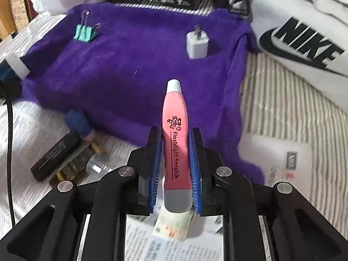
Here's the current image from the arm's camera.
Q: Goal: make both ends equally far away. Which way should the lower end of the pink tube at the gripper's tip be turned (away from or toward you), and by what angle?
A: turn it away from me by 16°
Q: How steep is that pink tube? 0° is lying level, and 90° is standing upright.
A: 7°
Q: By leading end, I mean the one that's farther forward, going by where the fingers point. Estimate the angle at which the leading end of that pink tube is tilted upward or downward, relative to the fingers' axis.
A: upward by 43°
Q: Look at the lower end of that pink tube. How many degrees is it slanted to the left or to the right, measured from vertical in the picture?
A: to the right by 2°
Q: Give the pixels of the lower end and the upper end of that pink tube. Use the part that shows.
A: (178,212) and (173,79)
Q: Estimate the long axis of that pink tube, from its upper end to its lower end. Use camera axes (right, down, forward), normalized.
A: x=0.03, y=0.95, z=-0.32
